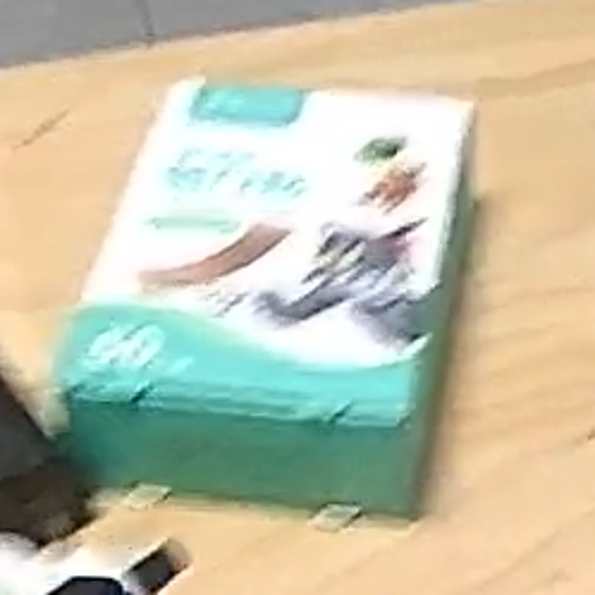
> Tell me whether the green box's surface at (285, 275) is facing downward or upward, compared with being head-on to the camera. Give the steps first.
Normal (right, down, forward): (-0.05, -0.74, -0.67)
Result: Upward.
